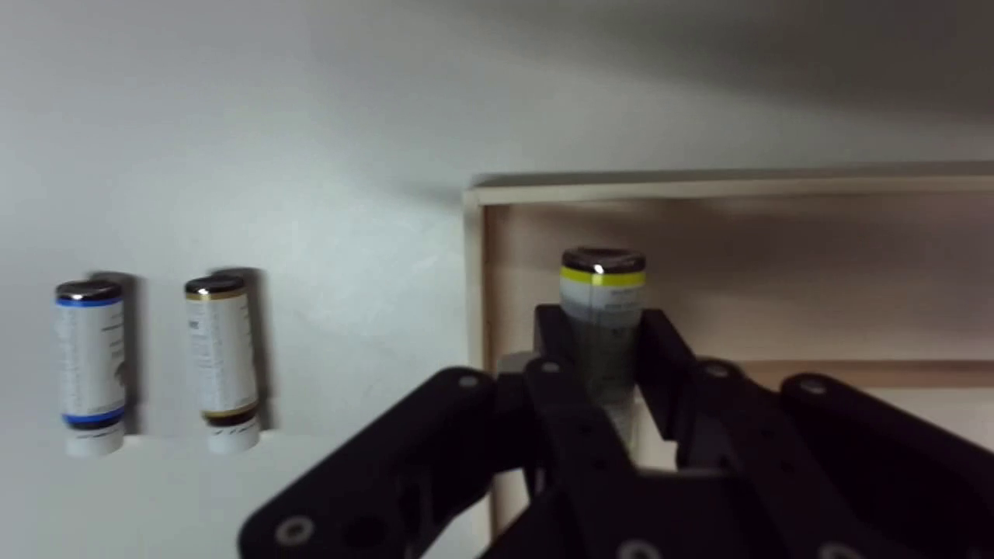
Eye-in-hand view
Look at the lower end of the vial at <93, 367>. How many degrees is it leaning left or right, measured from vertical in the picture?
Right by 1 degree
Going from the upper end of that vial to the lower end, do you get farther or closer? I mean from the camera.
Farther
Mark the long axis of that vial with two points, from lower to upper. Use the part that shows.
<95, 456> and <91, 279>
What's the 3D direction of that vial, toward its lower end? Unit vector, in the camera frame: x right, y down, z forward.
x=-0.12, y=0.97, z=0.20
